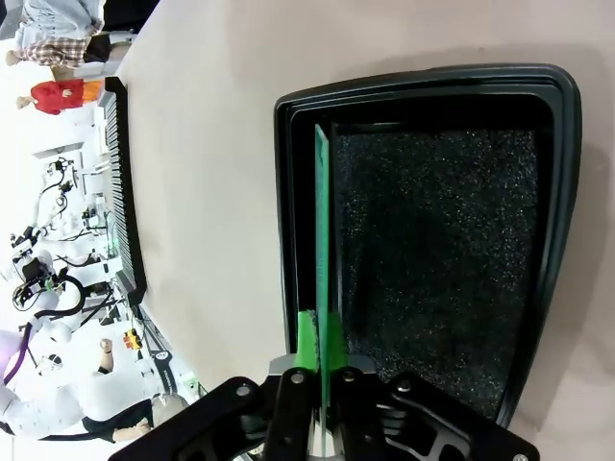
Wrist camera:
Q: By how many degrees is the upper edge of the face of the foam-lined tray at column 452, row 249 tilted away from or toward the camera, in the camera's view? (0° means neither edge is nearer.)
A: 14 deg toward
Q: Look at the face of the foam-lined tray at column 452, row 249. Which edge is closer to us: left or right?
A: Right
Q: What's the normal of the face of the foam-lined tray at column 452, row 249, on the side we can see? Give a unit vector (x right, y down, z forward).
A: (-0.77, 0.18, -0.62)
